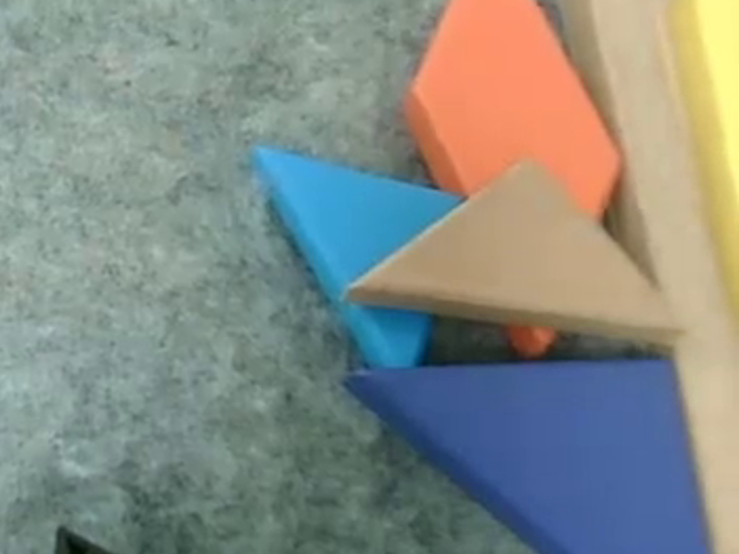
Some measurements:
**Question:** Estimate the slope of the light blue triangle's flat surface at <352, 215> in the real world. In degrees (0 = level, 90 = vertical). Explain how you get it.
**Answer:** Normal (right, down, forward): (0.29, -0.41, -0.87)
Up: (0.21, -0.39, -0.90)
Result: 5 degrees

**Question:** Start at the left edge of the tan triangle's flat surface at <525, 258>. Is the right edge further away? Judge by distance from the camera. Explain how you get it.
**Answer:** Normal (right, down, forward): (0.25, -0.41, -0.88)
Result: yep

